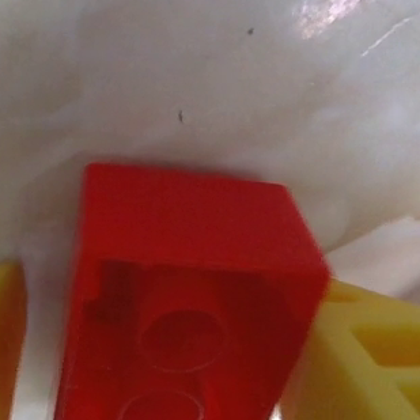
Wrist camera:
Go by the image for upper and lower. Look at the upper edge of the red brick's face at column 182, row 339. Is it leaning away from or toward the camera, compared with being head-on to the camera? Toward
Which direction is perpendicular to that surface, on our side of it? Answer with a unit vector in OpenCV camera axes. (0.12, 0.62, -0.77)
